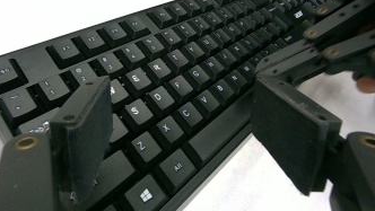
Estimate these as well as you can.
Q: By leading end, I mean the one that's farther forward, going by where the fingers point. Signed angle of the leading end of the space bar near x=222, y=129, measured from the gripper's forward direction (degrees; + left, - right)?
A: -46
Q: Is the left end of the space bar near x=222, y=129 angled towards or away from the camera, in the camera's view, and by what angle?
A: Towards by 41 deg
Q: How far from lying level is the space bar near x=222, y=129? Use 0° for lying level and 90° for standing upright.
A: 1 deg
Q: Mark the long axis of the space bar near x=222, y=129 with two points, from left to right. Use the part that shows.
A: x=190, y=158 and x=254, y=100
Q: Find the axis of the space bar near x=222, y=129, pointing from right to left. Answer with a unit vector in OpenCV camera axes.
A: [-0.65, 0.46, -0.61]
